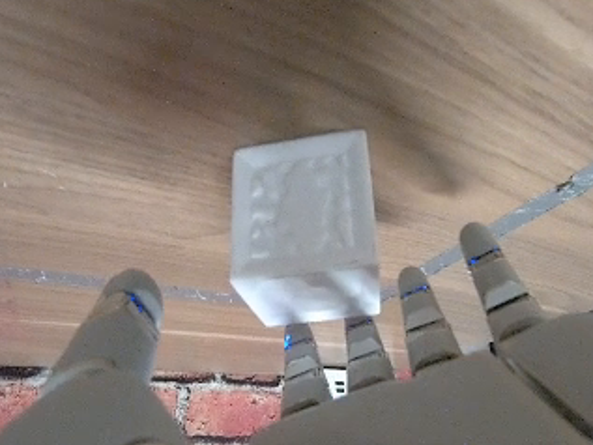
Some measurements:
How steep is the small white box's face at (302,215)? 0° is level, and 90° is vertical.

89 deg

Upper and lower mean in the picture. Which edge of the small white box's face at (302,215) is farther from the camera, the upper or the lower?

upper

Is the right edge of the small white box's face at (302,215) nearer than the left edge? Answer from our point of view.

yes

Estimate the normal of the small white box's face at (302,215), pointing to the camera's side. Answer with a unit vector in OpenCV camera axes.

x=-0.21, y=-0.47, z=-0.86

